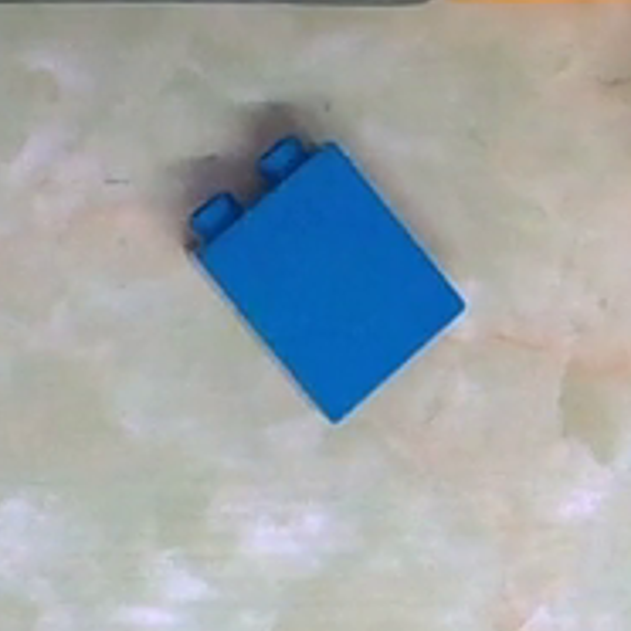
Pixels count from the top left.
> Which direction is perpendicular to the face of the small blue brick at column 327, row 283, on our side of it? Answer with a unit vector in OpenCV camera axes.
[0.20, 0.10, -0.97]
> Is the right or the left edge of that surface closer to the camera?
the left edge
